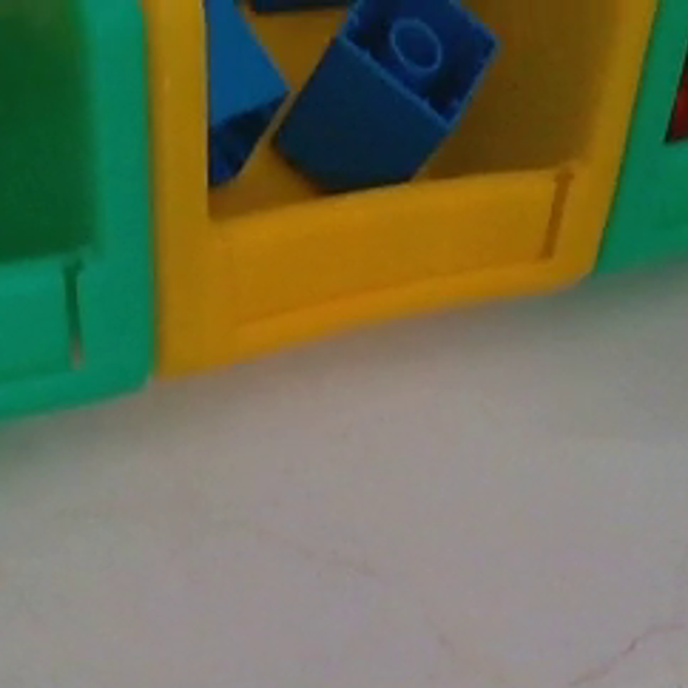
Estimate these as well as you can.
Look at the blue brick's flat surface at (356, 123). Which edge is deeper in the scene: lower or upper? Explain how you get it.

Normal (right, down, forward): [-0.41, 0.70, -0.58]
Result: lower

